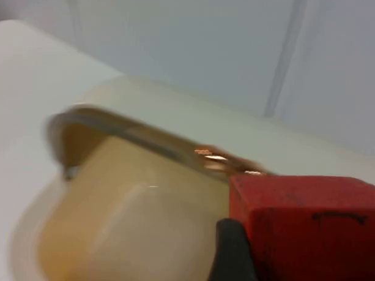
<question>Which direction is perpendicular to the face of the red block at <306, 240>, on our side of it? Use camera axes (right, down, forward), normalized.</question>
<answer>[-0.06, 0.08, -1.00]</answer>
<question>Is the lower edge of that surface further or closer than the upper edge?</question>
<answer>Further</answer>
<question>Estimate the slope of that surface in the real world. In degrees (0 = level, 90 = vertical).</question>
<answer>49°</answer>
